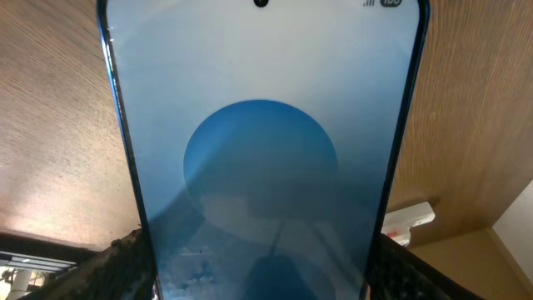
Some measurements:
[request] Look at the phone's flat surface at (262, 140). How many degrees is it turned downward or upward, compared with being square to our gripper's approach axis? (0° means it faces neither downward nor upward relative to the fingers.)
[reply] Up by 4 deg.
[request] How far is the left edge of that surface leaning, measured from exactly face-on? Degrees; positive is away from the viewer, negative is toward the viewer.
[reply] 1
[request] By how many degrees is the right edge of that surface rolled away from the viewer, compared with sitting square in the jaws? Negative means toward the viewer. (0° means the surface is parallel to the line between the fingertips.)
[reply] 0
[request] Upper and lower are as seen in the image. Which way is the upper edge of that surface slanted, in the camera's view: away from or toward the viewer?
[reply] Toward.
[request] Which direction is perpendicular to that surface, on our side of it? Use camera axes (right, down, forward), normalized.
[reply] [-0.01, 0.38, -0.93]
